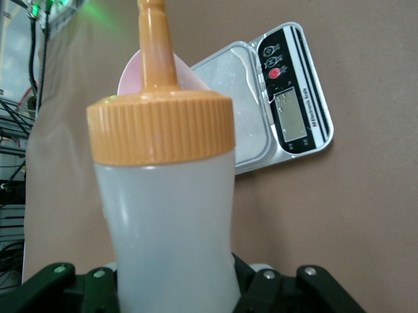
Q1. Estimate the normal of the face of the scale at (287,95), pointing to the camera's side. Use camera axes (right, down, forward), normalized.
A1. [-0.53, -0.17, -0.83]

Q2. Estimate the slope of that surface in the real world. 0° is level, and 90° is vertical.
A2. 2 degrees

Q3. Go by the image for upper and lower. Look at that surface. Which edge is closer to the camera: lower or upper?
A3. The lower edge

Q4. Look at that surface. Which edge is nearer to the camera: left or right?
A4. The right edge

